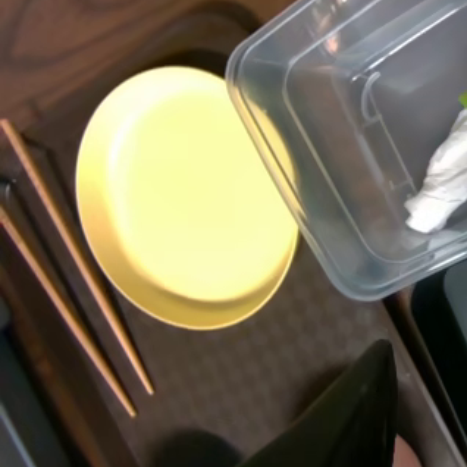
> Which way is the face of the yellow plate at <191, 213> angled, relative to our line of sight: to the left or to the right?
left
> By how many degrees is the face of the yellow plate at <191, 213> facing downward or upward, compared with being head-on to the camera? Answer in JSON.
{"direction": "down", "degrees": 13}
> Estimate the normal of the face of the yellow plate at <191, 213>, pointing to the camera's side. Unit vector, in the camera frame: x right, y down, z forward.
(-0.61, 0.20, -0.76)
